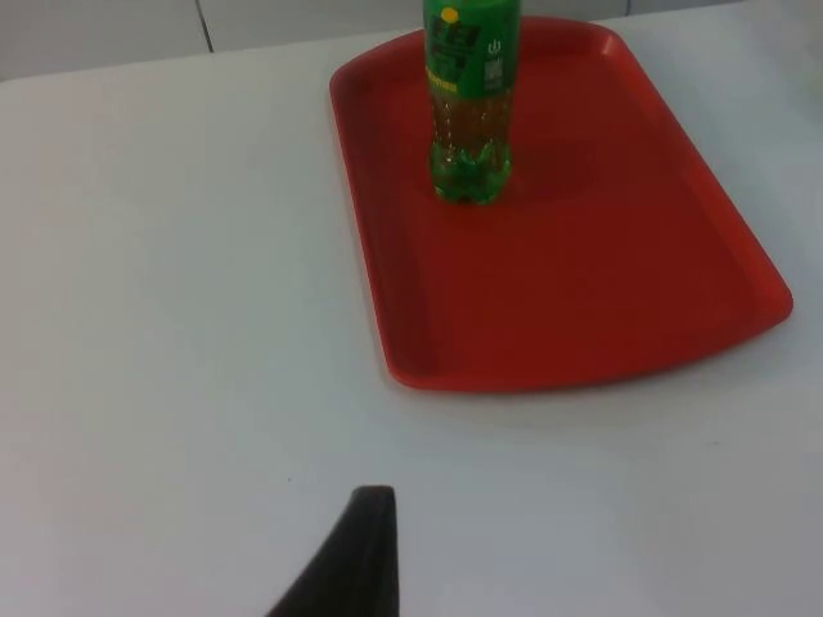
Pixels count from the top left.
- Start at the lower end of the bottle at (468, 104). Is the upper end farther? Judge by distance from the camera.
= No
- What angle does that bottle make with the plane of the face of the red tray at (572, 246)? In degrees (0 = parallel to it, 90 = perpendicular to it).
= 84 degrees
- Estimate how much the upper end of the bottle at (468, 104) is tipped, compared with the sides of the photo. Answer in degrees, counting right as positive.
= 1
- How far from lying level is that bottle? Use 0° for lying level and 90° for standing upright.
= 84 degrees
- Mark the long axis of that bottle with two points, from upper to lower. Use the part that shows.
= (470, 0) and (467, 202)
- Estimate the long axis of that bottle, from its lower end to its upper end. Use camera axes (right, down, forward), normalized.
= (-0.05, -0.57, -0.82)
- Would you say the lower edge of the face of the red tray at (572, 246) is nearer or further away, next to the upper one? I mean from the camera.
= Nearer
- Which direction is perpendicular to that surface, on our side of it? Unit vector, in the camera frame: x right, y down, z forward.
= (-0.05, -0.65, -0.76)
